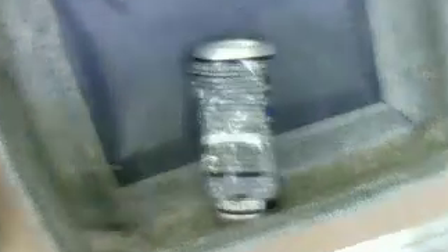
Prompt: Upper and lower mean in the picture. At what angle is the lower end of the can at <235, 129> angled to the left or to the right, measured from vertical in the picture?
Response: 5° to the right.

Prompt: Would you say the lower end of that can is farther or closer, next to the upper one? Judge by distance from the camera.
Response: Farther.

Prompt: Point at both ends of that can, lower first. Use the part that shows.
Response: <243, 219> and <228, 39>

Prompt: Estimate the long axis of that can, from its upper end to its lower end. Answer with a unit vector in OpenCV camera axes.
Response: (0.09, 0.94, 0.33)

